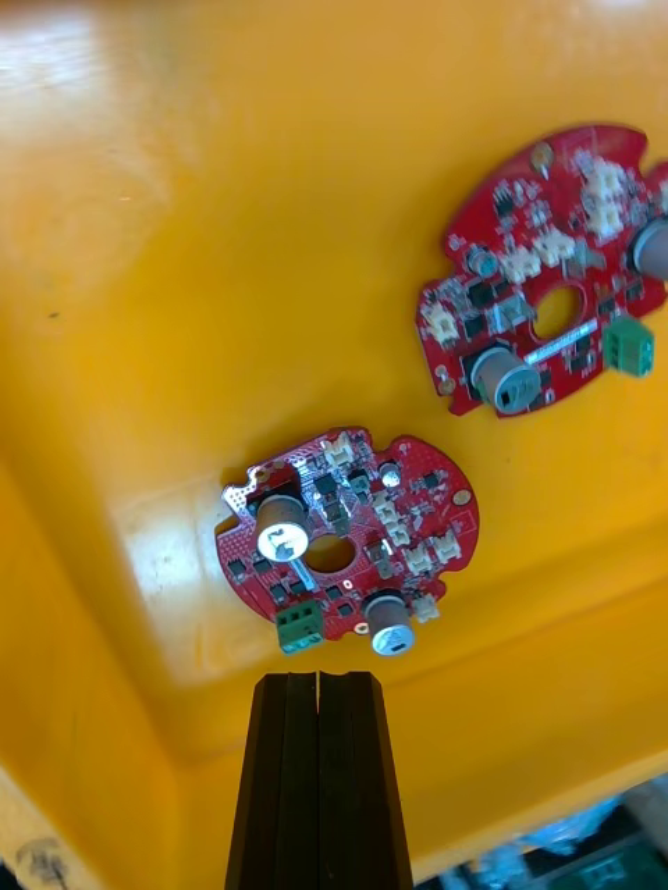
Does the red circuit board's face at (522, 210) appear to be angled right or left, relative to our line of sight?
Right.
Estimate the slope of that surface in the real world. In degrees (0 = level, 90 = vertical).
9°.
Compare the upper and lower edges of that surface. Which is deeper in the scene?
The lower edge.
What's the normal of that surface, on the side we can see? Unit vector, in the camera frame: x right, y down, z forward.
x=0.32, y=0.57, z=-0.76
